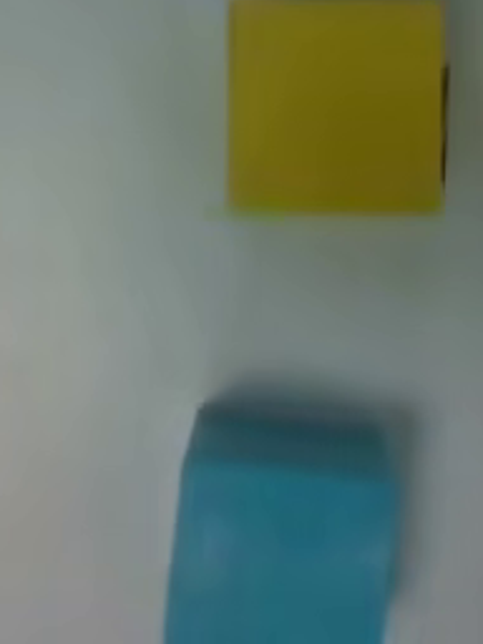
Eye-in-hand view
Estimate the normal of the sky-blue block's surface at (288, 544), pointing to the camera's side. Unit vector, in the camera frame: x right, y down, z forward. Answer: [0.00, 0.22, -0.98]
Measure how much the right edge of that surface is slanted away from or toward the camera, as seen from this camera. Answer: away by 2°
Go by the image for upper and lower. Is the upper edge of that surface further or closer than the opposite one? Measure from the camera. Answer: closer
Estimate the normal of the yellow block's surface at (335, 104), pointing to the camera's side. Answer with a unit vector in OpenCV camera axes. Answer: [-0.01, 0.14, -0.99]
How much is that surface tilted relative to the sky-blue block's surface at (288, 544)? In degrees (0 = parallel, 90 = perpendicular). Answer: 5°
